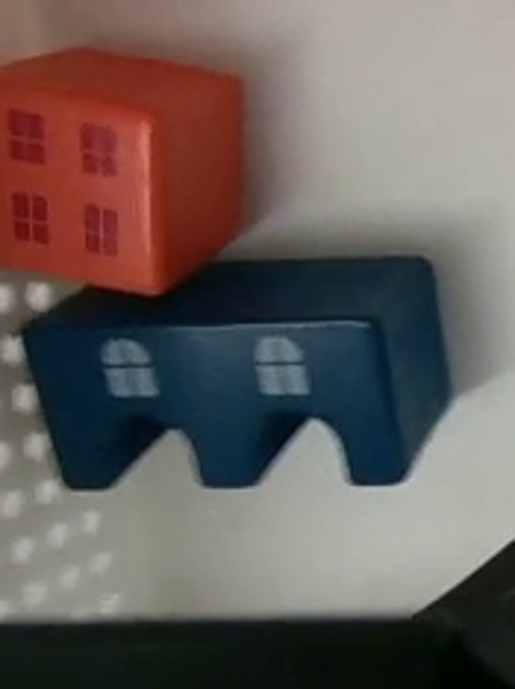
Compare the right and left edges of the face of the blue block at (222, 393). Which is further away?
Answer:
left
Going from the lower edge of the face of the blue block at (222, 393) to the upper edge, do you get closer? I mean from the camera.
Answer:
yes
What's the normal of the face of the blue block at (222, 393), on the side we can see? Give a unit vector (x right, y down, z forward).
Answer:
[-0.40, 0.40, -0.83]
